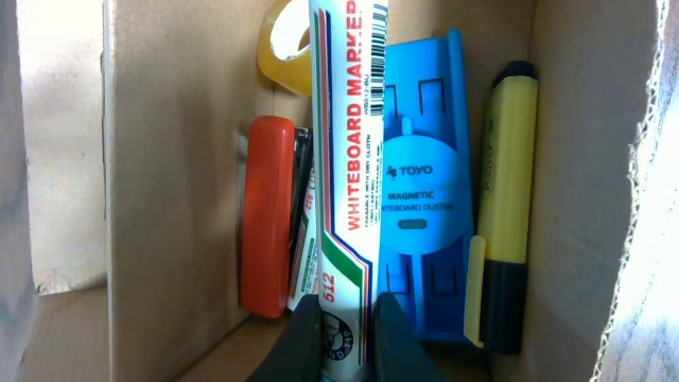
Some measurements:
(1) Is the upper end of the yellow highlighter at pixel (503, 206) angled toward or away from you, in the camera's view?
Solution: Away.
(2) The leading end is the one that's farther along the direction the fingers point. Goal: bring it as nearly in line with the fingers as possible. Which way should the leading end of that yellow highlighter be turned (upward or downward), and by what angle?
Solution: Turn it down by 57 deg.
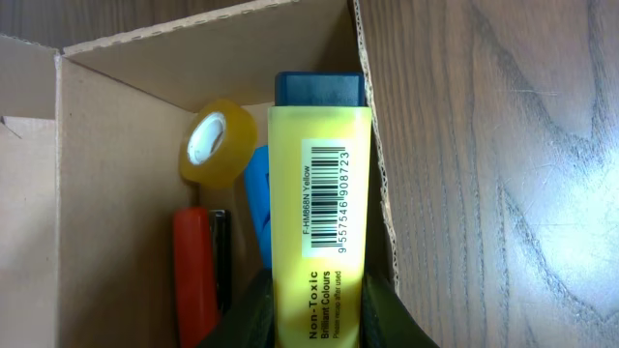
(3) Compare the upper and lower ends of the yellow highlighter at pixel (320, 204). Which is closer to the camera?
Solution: Upper.
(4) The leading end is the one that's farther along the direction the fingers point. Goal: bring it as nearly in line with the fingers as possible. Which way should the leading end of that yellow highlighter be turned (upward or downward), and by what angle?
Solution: Turn it down by 72 deg.
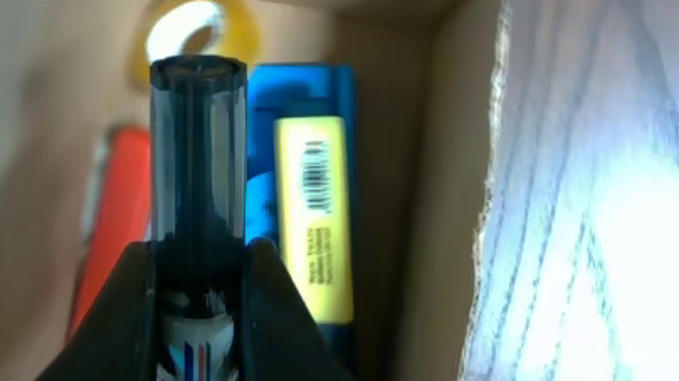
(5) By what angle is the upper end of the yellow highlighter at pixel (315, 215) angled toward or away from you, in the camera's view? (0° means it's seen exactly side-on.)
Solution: Toward by 5 deg.
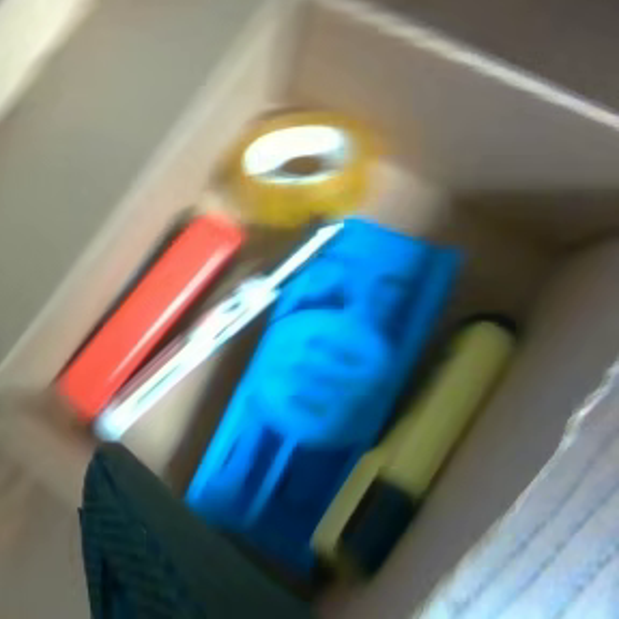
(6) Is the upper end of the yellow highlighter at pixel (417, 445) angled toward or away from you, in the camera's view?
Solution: Away.
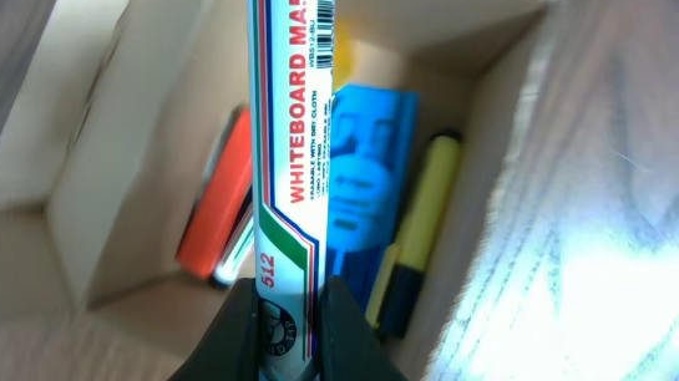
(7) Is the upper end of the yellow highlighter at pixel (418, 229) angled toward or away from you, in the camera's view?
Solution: Away.
